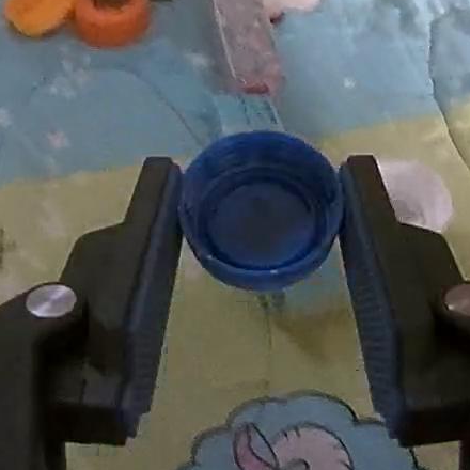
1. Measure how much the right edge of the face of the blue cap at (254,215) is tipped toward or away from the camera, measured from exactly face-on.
0 degrees.
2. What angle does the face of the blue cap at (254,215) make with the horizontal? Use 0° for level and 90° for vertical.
31 degrees.
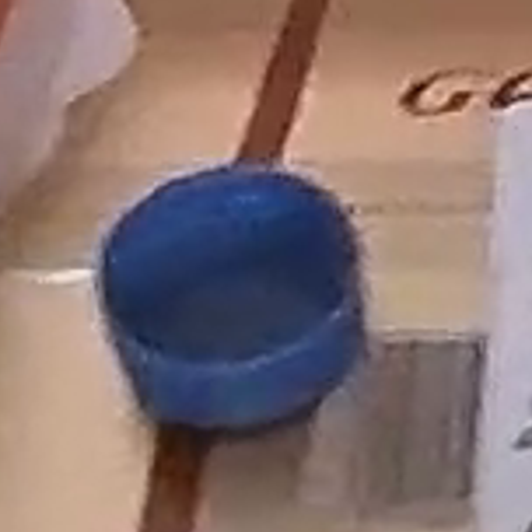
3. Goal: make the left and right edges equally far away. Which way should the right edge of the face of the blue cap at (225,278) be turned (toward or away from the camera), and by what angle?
Turn it away from the camera by 11 degrees.
